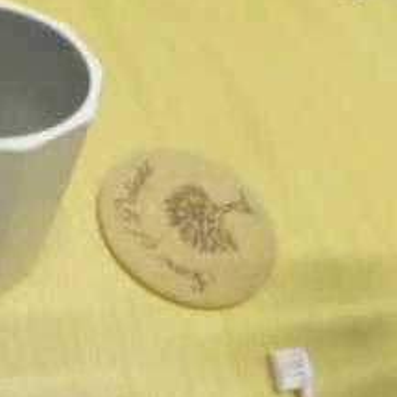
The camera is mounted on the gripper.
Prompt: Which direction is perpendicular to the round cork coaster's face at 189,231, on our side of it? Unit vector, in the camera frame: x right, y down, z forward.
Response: x=0.38, y=-0.63, z=-0.67

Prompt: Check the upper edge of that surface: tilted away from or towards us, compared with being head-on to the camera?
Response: Away.

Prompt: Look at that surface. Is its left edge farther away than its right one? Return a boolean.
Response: False

